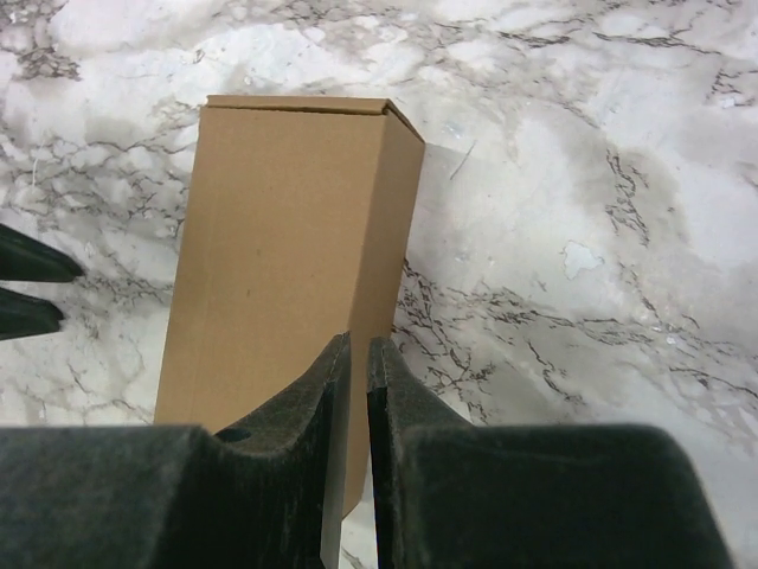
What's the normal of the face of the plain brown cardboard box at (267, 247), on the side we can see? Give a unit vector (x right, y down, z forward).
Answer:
x=-0.37, y=-0.02, z=-0.93
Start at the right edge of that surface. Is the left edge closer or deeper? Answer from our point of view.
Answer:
Deeper
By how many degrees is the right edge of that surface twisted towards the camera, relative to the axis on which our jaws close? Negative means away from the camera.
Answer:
22
